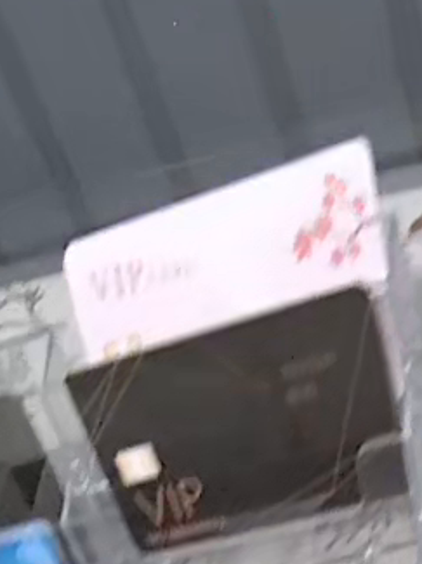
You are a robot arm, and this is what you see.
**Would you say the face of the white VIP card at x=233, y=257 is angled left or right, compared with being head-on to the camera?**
left

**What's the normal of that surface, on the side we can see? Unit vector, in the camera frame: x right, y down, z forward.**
[-0.33, -0.07, -0.94]

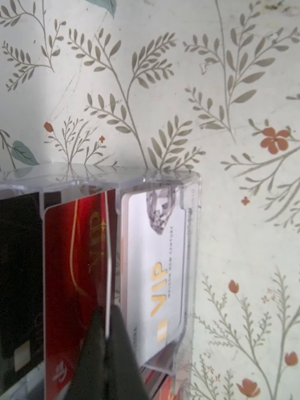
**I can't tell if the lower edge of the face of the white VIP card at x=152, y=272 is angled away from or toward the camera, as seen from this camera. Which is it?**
away from the camera

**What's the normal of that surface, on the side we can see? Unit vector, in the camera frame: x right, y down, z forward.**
[0.74, 0.18, -0.65]

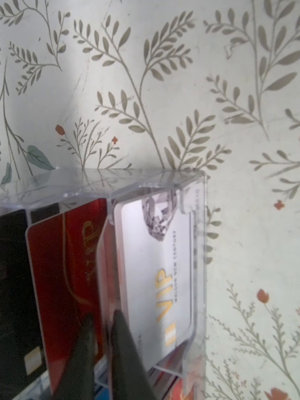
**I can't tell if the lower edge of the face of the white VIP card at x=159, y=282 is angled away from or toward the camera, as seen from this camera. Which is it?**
away from the camera

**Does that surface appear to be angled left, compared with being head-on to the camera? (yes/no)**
no

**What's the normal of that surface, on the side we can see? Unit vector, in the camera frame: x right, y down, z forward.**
[0.63, 0.23, -0.74]

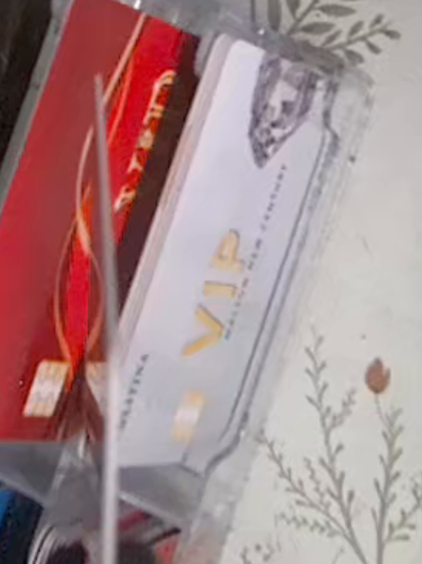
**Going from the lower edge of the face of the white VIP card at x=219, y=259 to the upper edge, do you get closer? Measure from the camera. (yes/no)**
yes

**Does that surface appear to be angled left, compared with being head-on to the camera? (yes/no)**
no

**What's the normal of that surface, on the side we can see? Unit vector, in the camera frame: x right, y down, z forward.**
[0.74, 0.38, -0.55]

